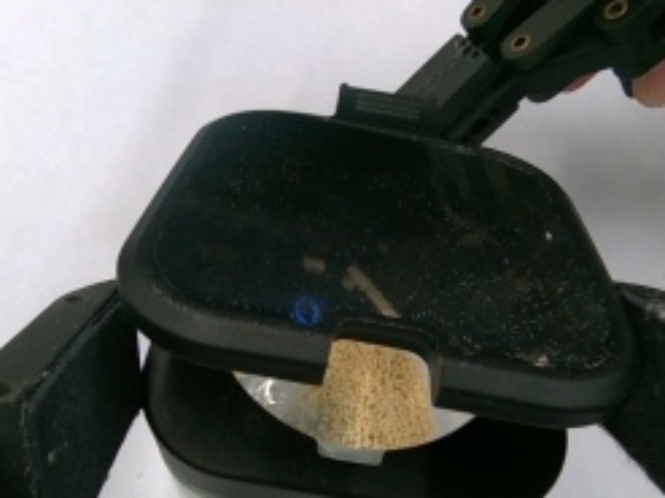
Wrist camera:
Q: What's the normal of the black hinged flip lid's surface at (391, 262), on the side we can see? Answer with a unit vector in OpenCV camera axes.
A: x=0.13, y=-0.74, z=-0.66
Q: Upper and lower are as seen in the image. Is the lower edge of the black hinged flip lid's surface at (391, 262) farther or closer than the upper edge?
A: closer
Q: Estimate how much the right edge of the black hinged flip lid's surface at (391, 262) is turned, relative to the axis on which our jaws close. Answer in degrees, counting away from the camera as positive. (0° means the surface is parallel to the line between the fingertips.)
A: 6
